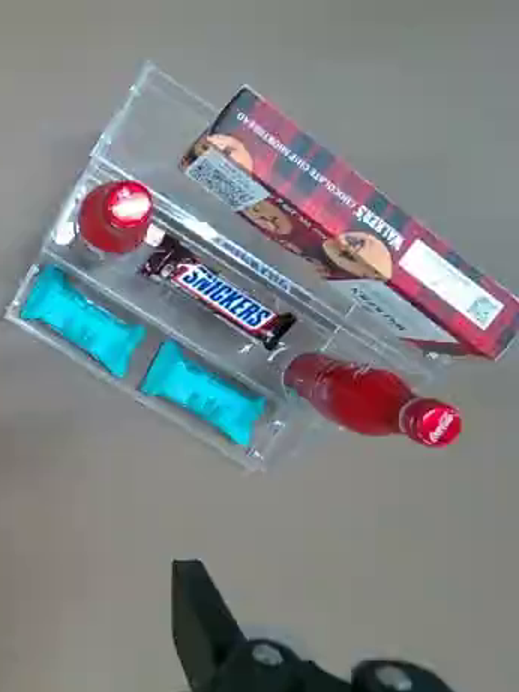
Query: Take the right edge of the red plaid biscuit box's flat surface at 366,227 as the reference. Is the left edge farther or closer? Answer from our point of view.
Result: Closer
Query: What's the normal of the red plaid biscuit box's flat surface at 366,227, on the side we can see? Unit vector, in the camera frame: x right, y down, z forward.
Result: (0.34, 0.09, -0.94)
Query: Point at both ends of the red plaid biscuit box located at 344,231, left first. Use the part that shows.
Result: 207,123 and 500,354
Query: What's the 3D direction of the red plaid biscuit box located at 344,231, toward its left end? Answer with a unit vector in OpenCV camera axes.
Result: (-0.74, -0.60, -0.31)
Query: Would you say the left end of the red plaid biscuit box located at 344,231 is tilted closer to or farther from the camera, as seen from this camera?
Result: Closer
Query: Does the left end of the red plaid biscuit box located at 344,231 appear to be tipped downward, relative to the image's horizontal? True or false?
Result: False
